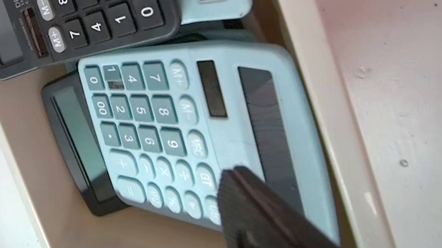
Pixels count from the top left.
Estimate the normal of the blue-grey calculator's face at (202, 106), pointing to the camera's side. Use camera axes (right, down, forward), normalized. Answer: [-0.29, 0.49, -0.82]
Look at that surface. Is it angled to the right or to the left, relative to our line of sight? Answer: left
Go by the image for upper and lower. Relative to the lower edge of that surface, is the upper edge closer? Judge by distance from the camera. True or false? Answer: true
